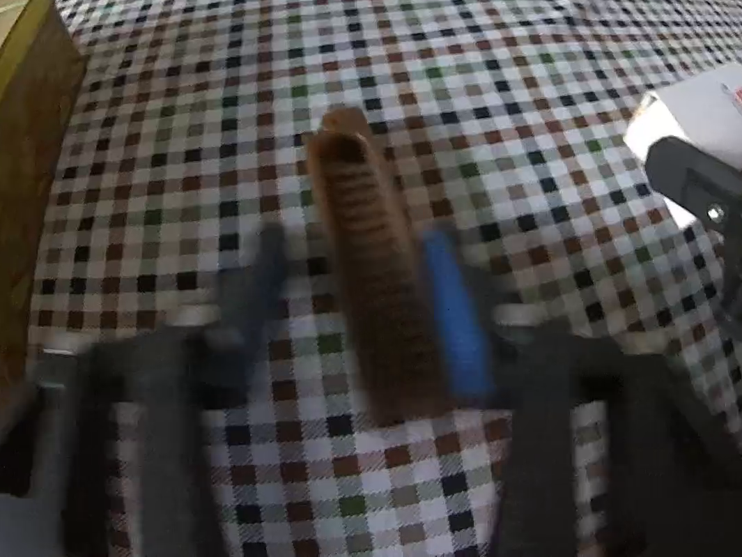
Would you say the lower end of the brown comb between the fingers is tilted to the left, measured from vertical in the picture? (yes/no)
no
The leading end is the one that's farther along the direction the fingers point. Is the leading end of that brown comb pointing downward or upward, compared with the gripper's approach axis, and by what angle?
upward by 40°
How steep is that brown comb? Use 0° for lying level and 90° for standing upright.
4°
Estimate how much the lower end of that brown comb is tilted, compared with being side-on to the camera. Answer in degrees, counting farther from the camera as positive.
-17
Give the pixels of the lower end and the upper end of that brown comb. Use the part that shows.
<410, 420> and <337, 108>
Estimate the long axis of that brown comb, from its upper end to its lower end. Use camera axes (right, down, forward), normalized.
(0.21, 0.95, -0.23)
